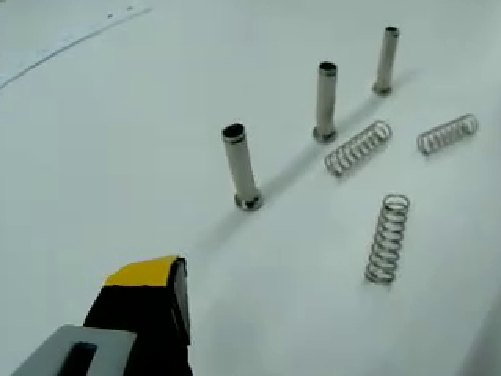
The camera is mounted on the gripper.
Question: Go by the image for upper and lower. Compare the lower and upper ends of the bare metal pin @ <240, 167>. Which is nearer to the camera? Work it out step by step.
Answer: Ends: upper <231, 124>; lower <251, 210>
Axis, lower to upper (right, down, forward): [-0.13, -0.60, -0.79]
Result: Upper

